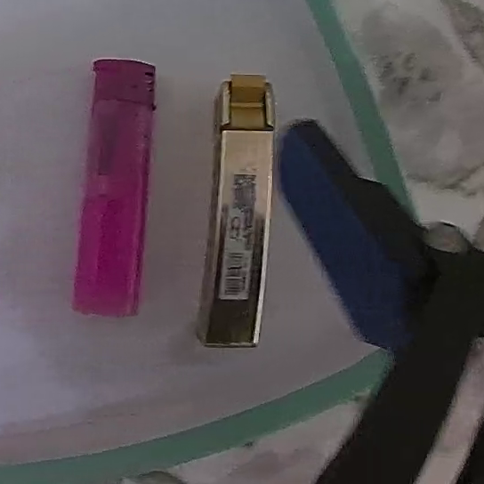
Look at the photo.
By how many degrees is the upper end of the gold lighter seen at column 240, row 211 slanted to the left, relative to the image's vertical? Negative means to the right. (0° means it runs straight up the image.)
-3
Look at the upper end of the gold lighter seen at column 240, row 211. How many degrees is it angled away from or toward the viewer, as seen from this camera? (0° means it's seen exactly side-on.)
away by 4°
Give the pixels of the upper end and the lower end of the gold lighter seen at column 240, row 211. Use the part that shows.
column 244, row 74 and column 228, row 346
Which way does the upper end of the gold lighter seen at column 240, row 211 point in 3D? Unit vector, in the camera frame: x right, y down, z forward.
(0.03, -1.00, 0.01)
